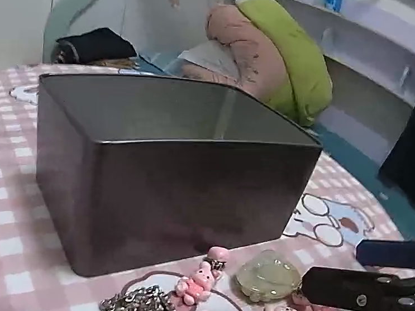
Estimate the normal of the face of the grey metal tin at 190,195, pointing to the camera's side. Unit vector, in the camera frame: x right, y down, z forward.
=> (0.55, 0.48, -0.68)
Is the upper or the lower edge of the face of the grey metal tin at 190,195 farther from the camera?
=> the lower edge
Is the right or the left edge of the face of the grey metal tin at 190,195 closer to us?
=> the left edge
